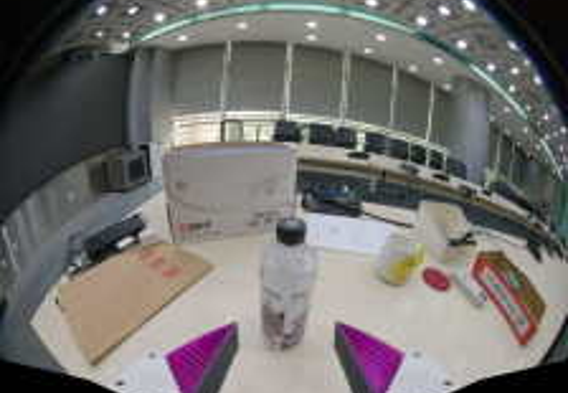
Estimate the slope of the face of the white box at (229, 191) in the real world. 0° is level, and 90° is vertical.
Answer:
90 degrees.
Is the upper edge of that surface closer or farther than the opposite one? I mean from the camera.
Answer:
Closer.
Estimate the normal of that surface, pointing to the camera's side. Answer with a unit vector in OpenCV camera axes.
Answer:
(0.33, 0.34, -0.88)
